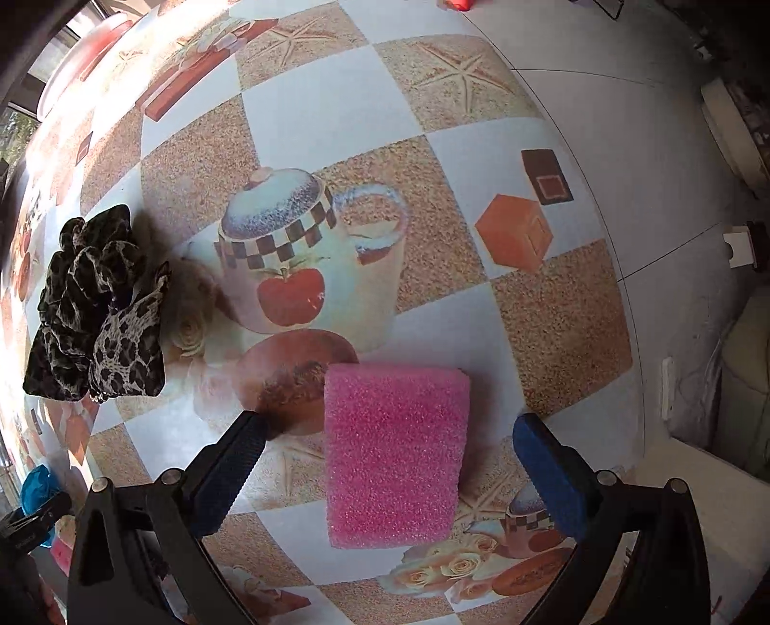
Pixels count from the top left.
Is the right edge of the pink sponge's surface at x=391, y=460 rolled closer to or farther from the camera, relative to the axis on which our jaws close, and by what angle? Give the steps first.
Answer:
Normal (right, down, forward): x=0.04, y=-0.01, z=-1.00
Line between the fingertips: x=1.00, y=0.00, z=-0.01
Result: Farther by 3 deg.
